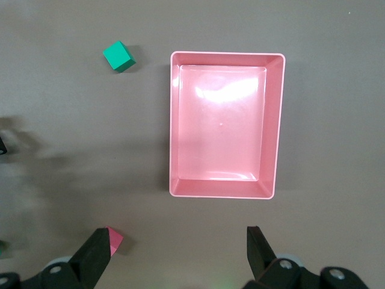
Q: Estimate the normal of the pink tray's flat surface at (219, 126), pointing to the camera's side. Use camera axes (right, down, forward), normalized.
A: (-0.04, 0.18, -0.98)
